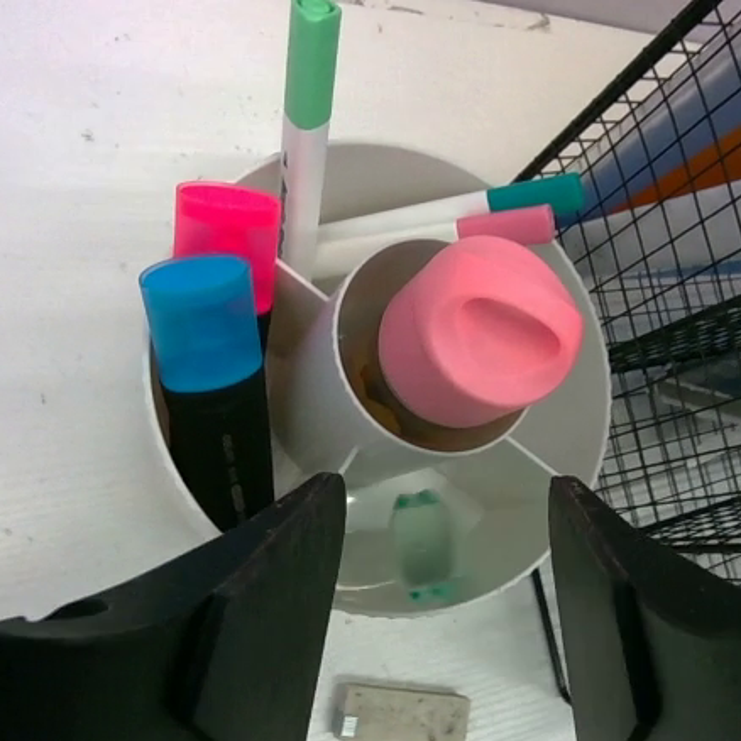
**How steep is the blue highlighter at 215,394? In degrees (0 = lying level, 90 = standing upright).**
51 degrees.

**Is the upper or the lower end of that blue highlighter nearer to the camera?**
Upper.

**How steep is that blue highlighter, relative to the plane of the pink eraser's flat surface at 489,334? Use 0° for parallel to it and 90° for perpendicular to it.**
26 degrees.

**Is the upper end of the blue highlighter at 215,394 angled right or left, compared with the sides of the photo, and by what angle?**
8 degrees left.

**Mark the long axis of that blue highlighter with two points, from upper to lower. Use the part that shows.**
197,256 and 234,528

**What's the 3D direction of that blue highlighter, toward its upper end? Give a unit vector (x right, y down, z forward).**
[0.05, -0.78, -0.62]

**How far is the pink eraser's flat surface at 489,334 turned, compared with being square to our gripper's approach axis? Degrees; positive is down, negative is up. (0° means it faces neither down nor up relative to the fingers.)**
-34

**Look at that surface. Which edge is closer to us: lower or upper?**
Upper.

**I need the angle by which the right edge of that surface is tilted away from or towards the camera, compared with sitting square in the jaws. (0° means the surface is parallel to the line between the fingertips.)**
10 degrees away.

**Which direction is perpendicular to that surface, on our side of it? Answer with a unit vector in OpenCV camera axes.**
[0.02, 0.21, -0.98]

